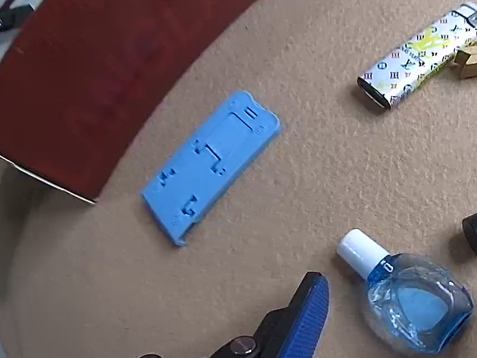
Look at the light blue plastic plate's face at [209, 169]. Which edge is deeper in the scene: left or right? The left edge
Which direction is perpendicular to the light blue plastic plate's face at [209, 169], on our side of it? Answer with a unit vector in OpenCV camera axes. [-0.37, -0.35, -0.86]
